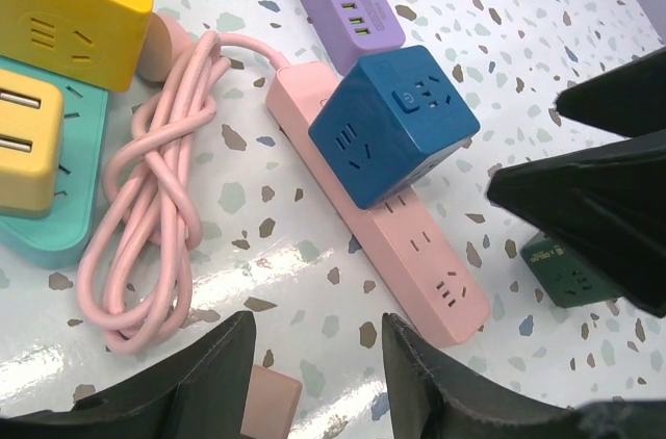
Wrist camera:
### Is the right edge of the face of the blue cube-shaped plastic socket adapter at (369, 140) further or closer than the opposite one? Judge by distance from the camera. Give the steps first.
Normal (right, down, forward): (-0.66, 0.41, -0.63)
Result: Closer

